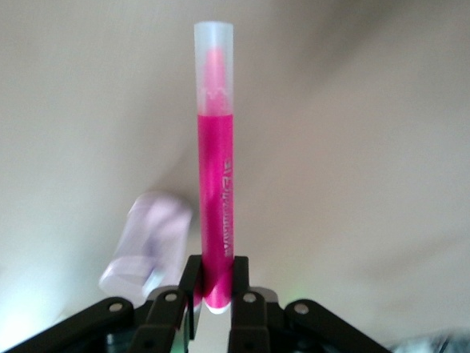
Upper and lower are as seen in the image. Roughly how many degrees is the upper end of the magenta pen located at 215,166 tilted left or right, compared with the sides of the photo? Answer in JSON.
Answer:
{"direction": "left", "degrees": 1}
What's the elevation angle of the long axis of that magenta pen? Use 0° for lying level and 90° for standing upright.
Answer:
29°
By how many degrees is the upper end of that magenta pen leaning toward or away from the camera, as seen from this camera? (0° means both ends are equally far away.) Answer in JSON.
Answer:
{"direction": "toward", "degrees": 20}
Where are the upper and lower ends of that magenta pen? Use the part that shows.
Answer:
212,21 and 218,313
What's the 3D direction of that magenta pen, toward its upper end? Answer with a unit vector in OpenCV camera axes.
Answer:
x=0.00, y=-0.95, z=-0.31
